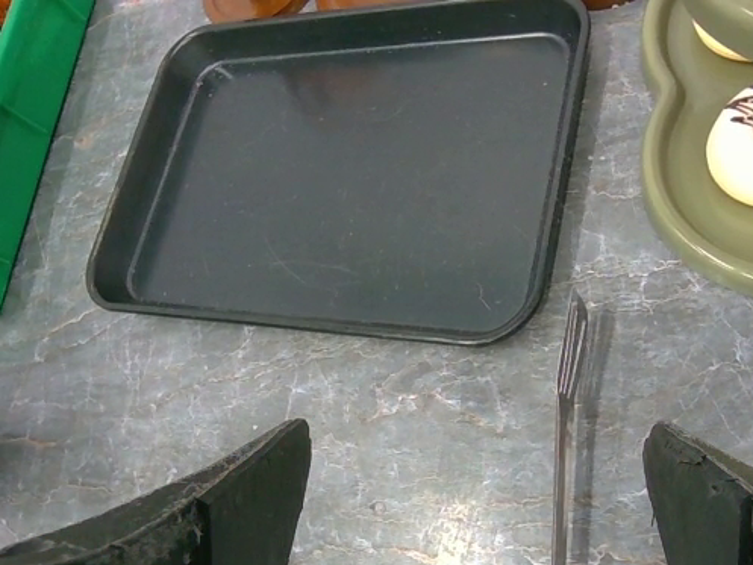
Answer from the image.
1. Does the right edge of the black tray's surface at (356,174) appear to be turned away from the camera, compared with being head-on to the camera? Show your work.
Normal (right, down, forward): [-0.45, -0.40, -0.80]
Result: No
